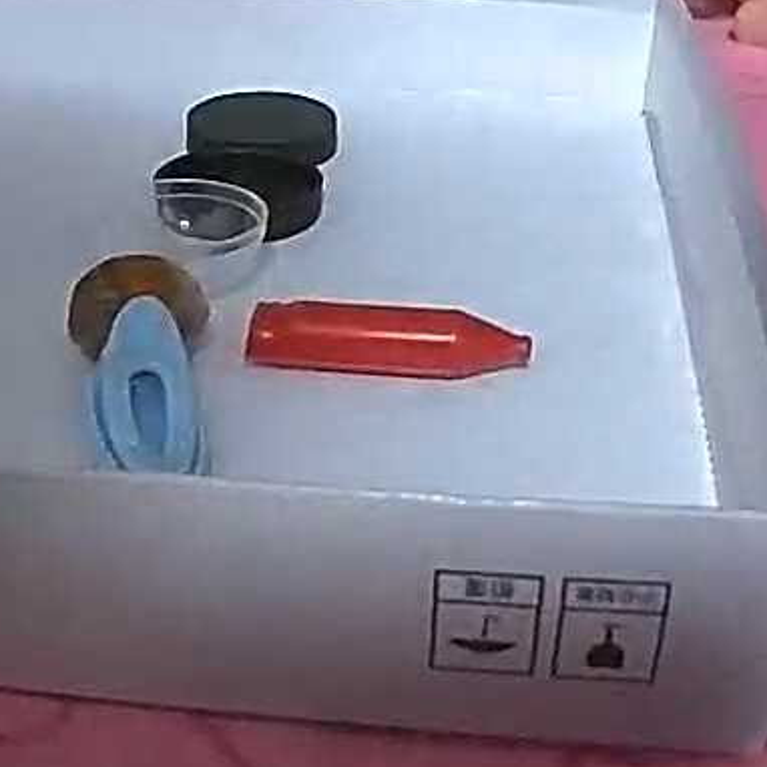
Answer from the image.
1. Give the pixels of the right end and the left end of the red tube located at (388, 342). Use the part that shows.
(531, 353) and (246, 333)
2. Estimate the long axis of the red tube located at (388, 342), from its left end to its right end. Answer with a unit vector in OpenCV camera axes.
(1.00, 0.07, -0.03)
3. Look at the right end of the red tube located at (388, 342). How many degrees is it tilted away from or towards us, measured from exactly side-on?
towards by 2°
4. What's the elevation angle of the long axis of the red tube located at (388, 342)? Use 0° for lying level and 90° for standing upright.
1°
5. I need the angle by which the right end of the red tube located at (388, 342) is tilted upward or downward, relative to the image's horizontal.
down by 4°
